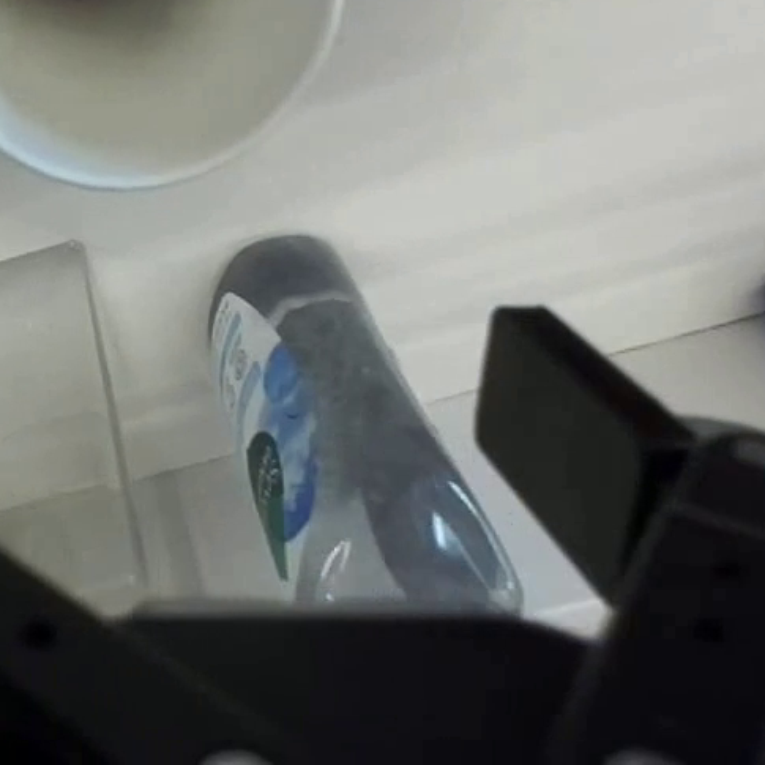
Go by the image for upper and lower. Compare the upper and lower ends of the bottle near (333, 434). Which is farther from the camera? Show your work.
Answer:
Ends: lower (426, 644); upper (250, 245)
Axis, upper to lower (right, down, forward): [0.30, 0.63, -0.71]
Result: Upper.
